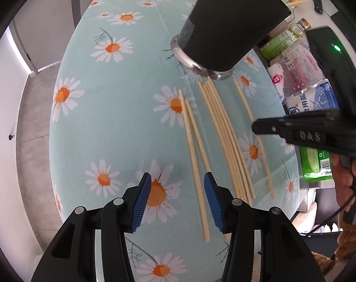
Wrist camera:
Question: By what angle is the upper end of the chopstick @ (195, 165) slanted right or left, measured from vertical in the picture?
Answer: 10° left

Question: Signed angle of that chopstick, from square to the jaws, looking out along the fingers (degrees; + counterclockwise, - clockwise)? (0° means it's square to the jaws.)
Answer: 11

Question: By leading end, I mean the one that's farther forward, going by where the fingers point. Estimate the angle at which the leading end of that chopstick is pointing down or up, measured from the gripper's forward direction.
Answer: 65° up

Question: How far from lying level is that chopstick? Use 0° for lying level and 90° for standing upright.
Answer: 0°

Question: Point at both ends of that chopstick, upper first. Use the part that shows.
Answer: (180, 89) and (207, 242)

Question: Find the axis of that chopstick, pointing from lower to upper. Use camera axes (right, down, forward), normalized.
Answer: x=-0.17, y=-0.97, z=0.16

